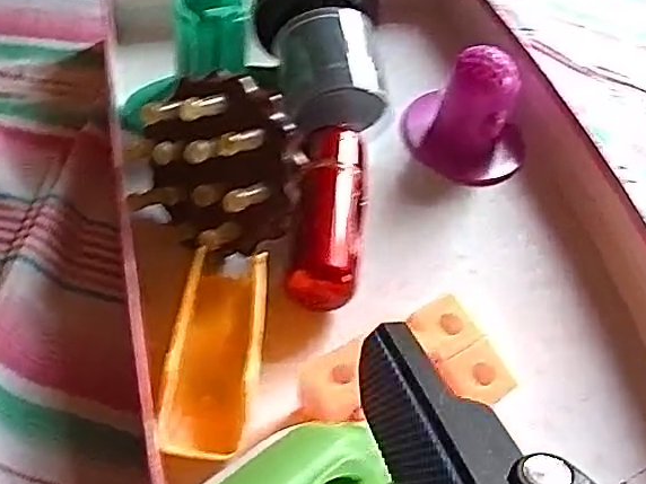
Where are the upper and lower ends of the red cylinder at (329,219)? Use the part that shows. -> (337,127) and (319,311)
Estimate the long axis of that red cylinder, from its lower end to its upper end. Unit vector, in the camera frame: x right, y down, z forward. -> (0.09, -0.84, 0.53)
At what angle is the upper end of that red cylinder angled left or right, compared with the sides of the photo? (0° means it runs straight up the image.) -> Right by 6°.
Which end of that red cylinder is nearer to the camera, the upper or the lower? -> Lower.
